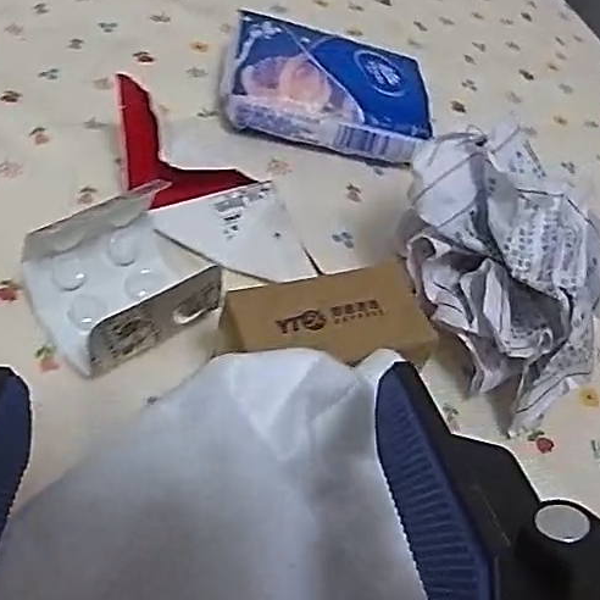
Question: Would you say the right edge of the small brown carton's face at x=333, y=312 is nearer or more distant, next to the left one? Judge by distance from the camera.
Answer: more distant

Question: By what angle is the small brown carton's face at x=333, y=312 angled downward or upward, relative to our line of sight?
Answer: upward by 39°

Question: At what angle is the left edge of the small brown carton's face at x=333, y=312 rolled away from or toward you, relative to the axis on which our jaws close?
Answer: toward me by 6°

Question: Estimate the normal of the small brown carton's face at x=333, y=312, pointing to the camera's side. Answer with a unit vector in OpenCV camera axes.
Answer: x=0.21, y=-0.63, z=-0.75

